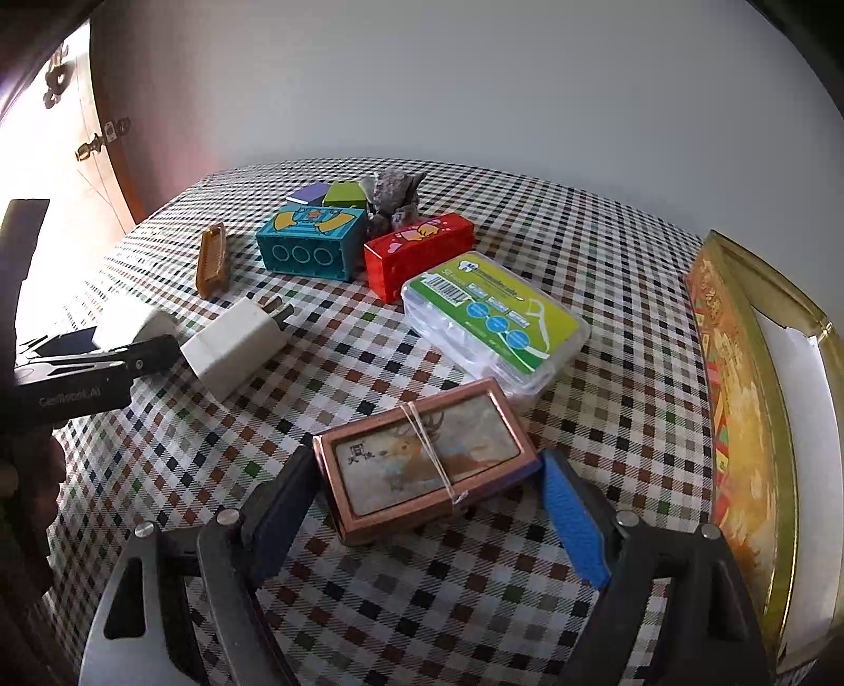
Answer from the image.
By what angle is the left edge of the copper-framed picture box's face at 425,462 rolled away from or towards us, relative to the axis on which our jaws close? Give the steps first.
Normal (right, down, forward): x=0.02, y=-0.68, z=-0.74
Line between the fingertips: x=1.00, y=0.00, z=-0.01
Result: Towards by 1°

